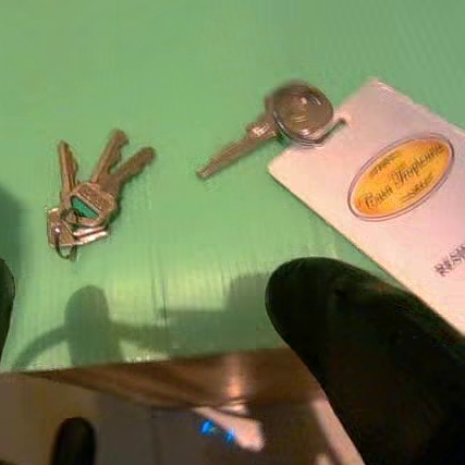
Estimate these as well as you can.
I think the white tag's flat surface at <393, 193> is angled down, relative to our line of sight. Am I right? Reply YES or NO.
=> NO
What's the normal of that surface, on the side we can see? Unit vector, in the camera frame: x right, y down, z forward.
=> x=-0.10, y=-0.44, z=-0.89
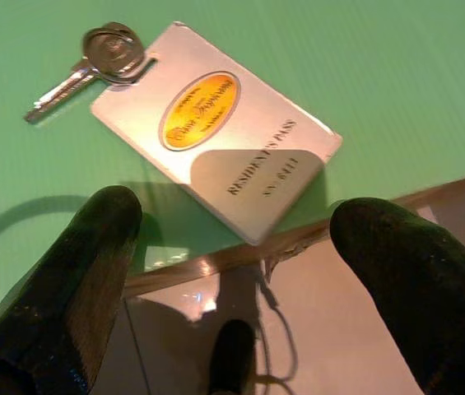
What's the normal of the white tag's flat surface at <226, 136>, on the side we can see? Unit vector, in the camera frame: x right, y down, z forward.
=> x=-0.03, y=-0.31, z=-0.95
